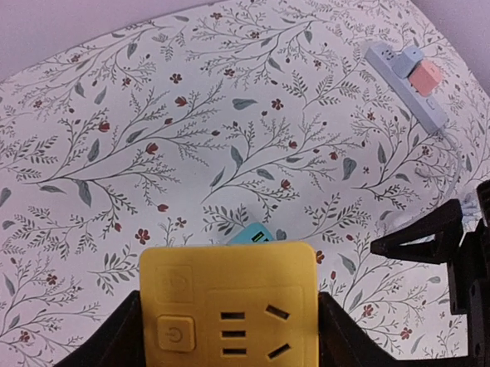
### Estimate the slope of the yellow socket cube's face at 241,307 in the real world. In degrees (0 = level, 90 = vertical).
12°

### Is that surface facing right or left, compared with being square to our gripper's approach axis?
left

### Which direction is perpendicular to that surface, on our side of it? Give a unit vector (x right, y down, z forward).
[-0.06, -0.19, -0.98]

